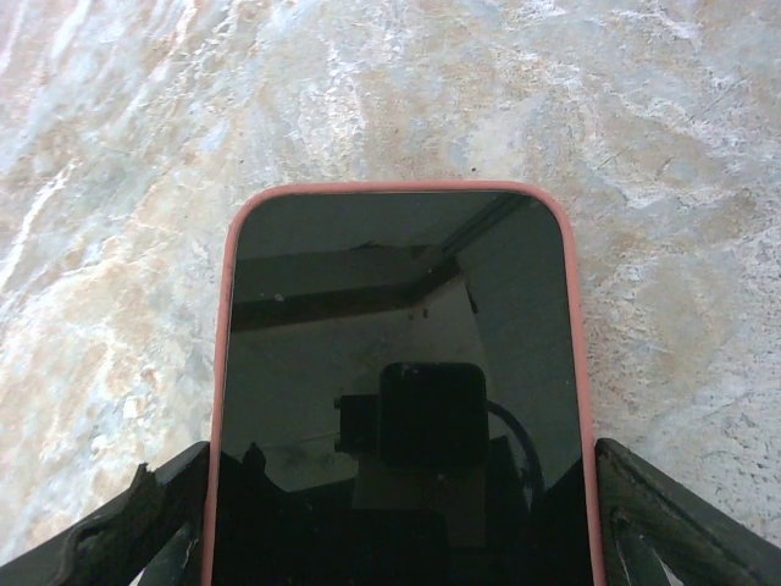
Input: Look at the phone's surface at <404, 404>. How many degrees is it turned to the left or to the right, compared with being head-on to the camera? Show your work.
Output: Normal (right, down, forward): [-0.08, -0.24, -0.97]
Result: 3 degrees to the left.
